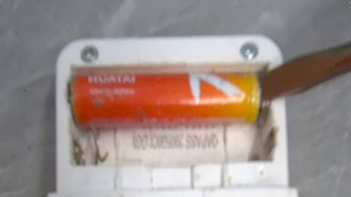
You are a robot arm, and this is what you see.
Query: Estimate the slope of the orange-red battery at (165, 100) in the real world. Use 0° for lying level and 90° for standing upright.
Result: 12°
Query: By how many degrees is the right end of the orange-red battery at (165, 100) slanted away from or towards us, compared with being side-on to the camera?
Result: towards by 1°
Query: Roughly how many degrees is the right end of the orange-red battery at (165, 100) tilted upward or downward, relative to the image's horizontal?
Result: 0°
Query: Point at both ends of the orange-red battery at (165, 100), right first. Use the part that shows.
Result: (260, 99) and (69, 100)
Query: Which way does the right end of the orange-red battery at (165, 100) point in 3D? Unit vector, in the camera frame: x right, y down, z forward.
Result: x=1.00, y=-0.01, z=0.01
